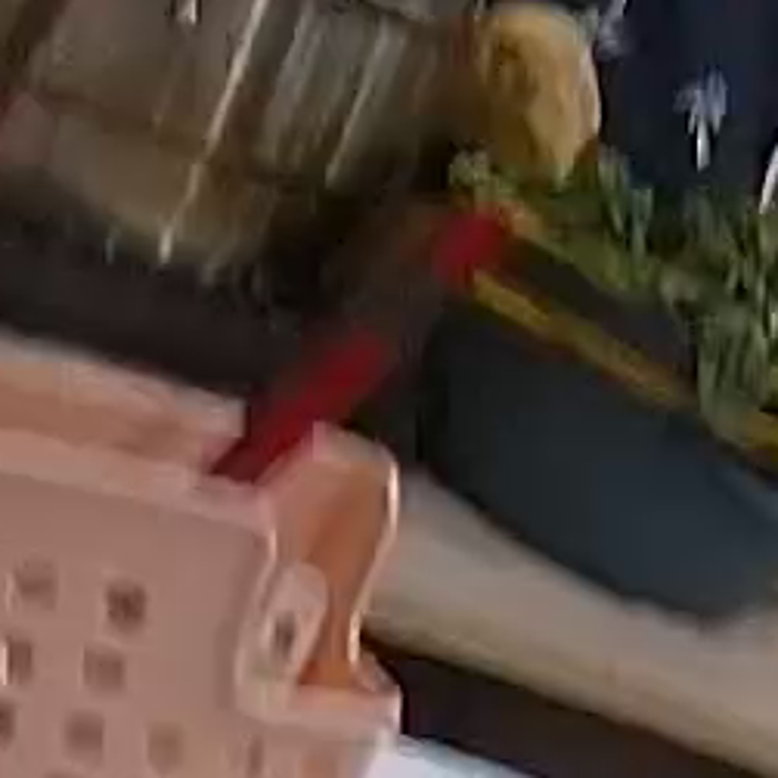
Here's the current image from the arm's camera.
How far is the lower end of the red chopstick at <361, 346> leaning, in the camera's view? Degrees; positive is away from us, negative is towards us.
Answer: -5
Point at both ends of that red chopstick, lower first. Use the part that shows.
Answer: <222, 485> and <499, 208>
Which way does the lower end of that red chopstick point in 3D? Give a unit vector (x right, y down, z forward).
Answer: (-0.70, 0.71, -0.07)
